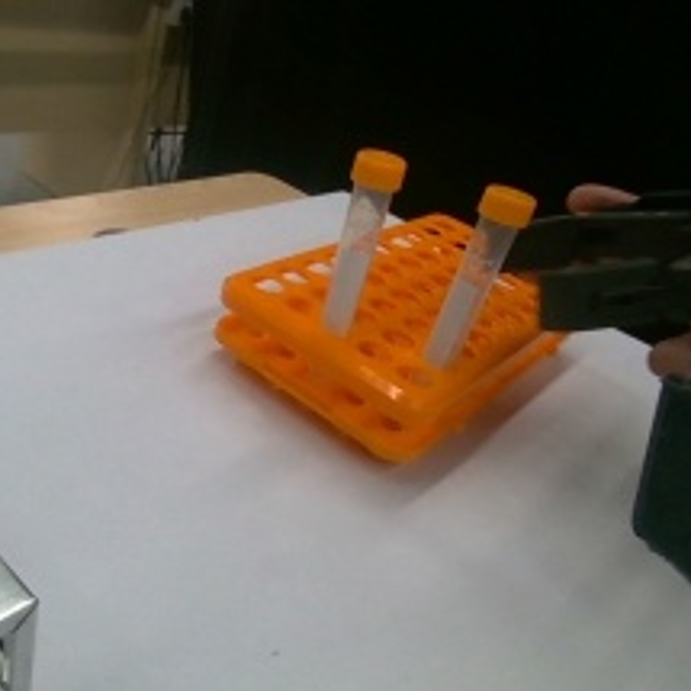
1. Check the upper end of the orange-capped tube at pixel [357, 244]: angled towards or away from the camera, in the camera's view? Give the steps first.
Ends: upper [384, 151]; lower [331, 331]
Axis, lower to upper (right, down, forward): x=0.26, y=-0.85, z=-0.46
Result: towards the camera
